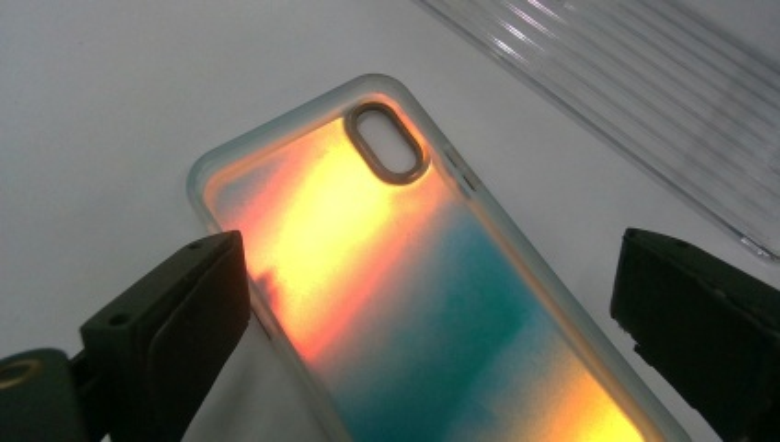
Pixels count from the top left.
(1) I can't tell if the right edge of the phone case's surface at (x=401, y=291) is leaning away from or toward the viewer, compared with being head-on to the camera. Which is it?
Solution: away
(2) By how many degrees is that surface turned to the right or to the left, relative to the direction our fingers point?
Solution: 10° right
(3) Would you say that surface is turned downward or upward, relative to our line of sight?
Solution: up
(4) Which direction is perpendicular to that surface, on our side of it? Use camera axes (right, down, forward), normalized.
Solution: x=0.13, y=-0.36, z=-0.92
